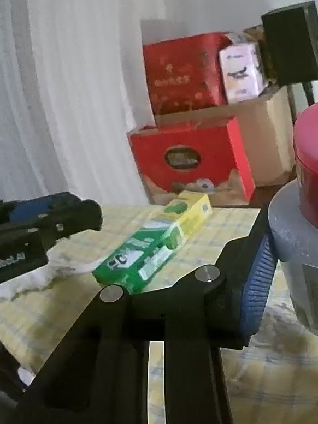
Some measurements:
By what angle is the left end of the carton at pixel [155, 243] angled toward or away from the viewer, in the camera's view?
Toward the viewer by 28 deg.
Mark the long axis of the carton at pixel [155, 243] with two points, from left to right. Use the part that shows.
[105, 290] and [207, 195]
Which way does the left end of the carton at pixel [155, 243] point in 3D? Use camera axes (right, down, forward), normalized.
x=-0.67, y=0.54, z=-0.51
